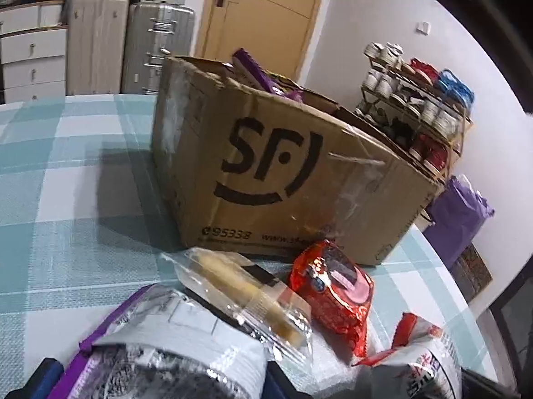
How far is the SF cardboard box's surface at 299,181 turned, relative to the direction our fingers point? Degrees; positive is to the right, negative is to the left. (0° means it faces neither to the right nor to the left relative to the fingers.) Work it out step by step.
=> Normal (right, down, forward): x=0.33, y=0.57, z=-0.75
Fingers: x=-0.38, y=0.04, z=0.92
Result: 4
